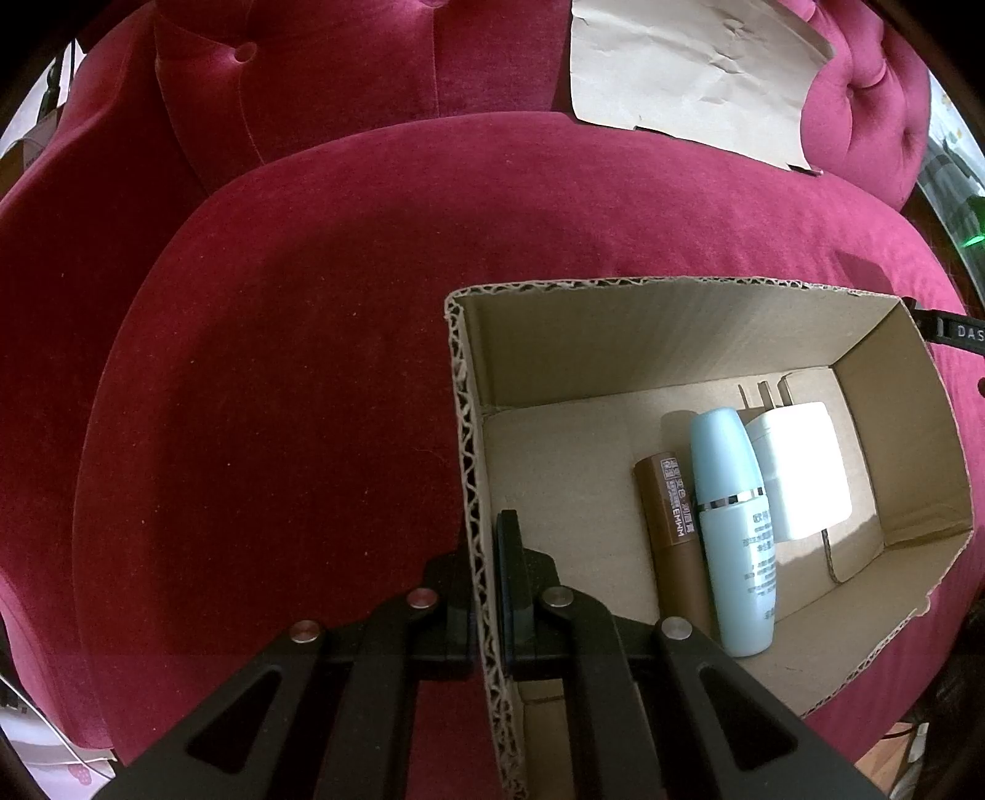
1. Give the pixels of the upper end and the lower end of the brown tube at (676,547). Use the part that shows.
(653,455) and (693,640)
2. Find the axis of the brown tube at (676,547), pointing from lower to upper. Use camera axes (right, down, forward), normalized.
[-0.19, -0.90, 0.40]
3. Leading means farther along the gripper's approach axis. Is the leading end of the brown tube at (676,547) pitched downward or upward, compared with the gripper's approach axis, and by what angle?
54 deg up
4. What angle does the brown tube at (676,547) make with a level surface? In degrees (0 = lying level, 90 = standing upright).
2 deg
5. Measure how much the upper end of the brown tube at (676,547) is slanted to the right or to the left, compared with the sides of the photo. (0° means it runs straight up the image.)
12 deg left
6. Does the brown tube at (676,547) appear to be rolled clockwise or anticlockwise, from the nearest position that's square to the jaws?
anticlockwise
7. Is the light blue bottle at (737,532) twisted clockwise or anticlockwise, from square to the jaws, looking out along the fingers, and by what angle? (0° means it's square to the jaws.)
8 deg anticlockwise
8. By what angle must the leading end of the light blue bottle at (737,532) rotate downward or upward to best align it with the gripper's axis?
turn it 56 deg down
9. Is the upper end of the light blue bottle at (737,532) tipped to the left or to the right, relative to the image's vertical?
left
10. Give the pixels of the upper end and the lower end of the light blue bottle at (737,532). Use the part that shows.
(710,411) and (747,655)
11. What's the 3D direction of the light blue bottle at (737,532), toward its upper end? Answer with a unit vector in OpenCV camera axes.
[-0.12, -0.92, 0.38]
